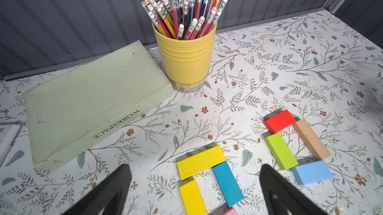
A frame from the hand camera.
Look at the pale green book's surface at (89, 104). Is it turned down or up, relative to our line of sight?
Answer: Up.
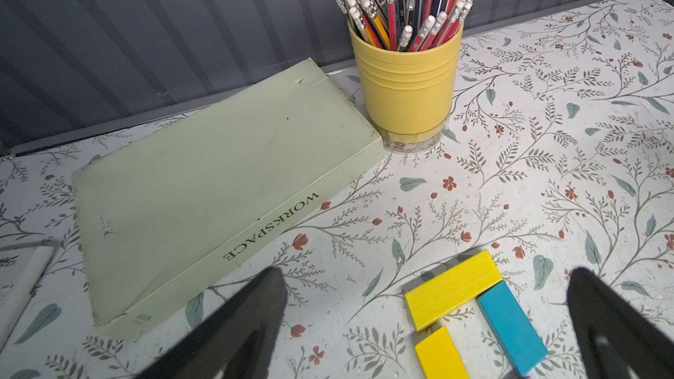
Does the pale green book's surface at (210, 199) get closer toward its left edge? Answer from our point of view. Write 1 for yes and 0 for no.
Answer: 0
